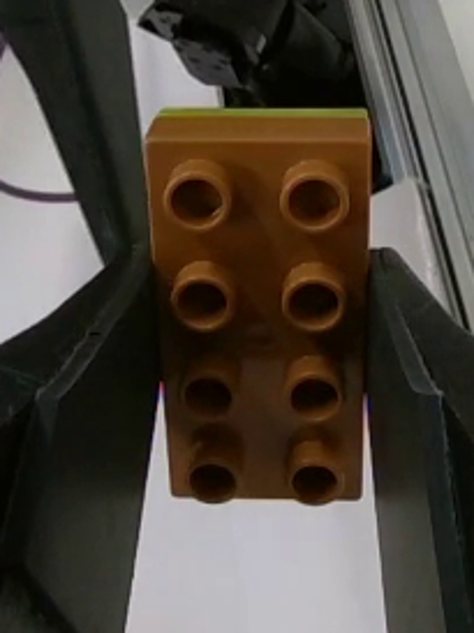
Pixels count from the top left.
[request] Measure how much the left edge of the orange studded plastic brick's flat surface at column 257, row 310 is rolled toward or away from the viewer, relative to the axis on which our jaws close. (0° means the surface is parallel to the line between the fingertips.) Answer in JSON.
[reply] {"direction": "away", "degrees": 2}
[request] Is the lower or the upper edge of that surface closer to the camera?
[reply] upper
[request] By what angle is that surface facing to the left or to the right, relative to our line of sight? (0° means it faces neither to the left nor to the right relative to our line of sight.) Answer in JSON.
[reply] {"direction": "left", "degrees": 5}
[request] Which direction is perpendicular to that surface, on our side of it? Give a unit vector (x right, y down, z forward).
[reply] (-0.10, 0.50, -0.86)
